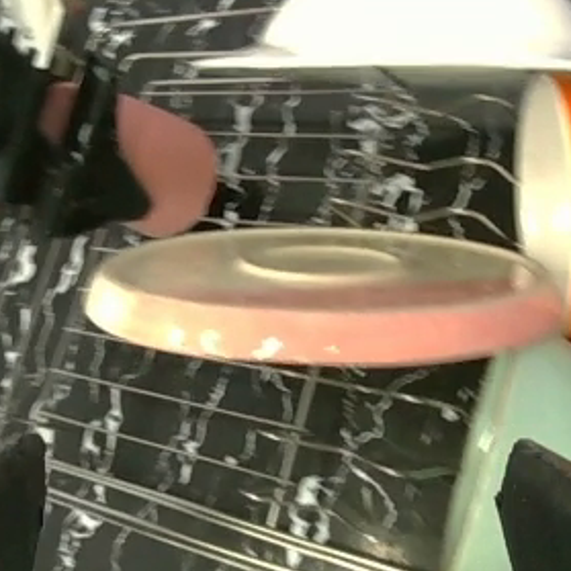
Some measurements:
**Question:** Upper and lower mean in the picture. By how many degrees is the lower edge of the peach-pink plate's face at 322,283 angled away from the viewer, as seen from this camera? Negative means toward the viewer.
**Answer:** -77

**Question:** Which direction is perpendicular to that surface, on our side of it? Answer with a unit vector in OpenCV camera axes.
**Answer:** x=-0.01, y=-0.97, z=-0.23

